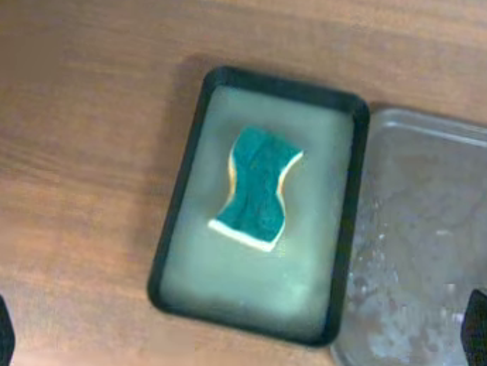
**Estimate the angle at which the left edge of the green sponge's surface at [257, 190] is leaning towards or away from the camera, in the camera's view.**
5 degrees towards

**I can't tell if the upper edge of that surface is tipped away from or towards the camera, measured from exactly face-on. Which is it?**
away

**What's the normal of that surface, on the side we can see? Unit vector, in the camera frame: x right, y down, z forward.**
[0.06, -0.28, -0.96]

